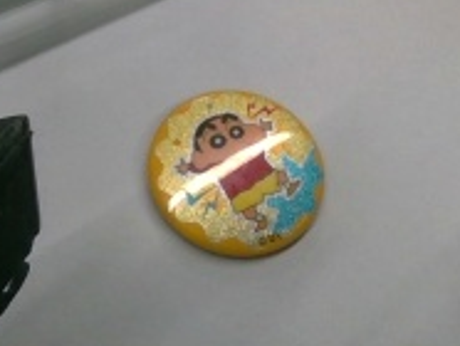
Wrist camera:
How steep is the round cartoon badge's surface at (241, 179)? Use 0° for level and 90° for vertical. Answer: 3 deg
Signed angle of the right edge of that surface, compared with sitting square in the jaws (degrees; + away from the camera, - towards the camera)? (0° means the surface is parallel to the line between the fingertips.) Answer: 7
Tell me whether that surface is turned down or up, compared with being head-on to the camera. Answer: up
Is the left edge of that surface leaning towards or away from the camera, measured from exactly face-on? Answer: towards the camera
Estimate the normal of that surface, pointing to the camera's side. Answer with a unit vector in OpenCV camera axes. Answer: (0.15, -0.40, -0.91)
